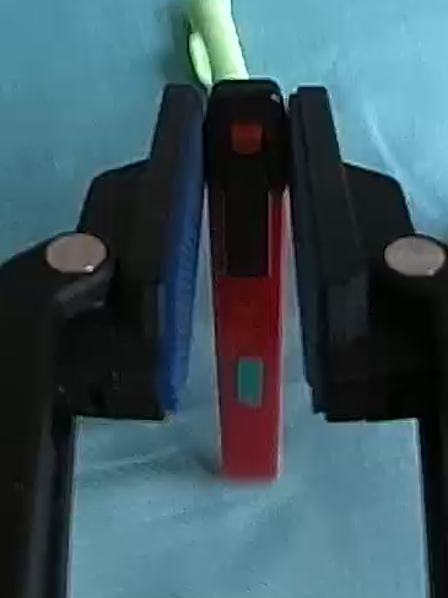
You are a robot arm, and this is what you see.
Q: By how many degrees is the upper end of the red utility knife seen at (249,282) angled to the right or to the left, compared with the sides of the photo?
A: left by 2 deg
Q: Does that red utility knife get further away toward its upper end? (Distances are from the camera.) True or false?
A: false
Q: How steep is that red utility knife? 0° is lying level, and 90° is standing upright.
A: 56 deg
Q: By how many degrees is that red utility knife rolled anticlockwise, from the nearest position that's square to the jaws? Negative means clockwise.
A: 1
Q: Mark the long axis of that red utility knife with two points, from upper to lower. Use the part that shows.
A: (244,81) and (255,479)
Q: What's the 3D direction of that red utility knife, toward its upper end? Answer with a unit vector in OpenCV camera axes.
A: [-0.04, -0.71, -0.70]
